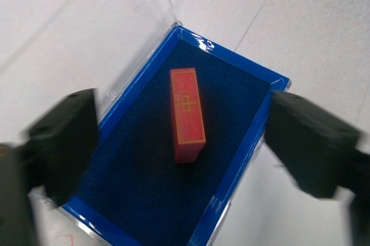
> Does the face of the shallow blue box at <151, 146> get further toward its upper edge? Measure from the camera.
Yes
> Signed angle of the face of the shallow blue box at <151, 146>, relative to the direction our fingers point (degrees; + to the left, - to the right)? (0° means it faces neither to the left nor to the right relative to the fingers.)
1
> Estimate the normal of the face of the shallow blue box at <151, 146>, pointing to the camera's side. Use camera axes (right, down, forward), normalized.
x=0.05, y=-0.35, z=-0.93
